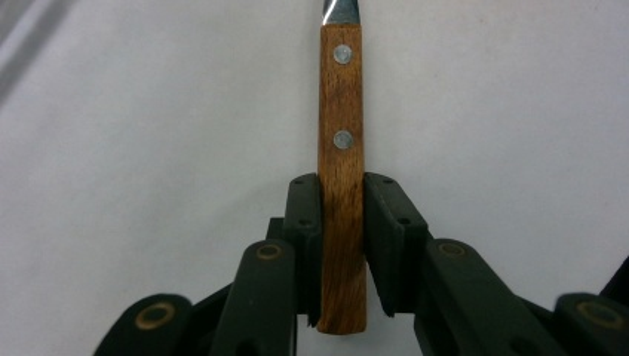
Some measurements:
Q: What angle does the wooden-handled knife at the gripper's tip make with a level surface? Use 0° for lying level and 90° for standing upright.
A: 0 degrees
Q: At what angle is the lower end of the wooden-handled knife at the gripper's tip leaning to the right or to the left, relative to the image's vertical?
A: Right by 1 degree
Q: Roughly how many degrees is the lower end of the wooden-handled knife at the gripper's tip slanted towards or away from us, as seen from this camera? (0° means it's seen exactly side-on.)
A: Towards by 5 degrees
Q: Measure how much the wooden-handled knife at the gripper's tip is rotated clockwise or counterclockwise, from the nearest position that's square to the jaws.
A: CCW by 1 degree
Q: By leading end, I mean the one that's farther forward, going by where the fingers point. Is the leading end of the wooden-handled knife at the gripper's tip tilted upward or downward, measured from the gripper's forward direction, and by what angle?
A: Up by 70 degrees
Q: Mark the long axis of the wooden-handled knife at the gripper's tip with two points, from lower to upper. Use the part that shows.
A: 344,334 and 339,0
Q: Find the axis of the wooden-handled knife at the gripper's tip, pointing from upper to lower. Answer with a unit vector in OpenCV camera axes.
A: (0.01, 1.00, -0.05)
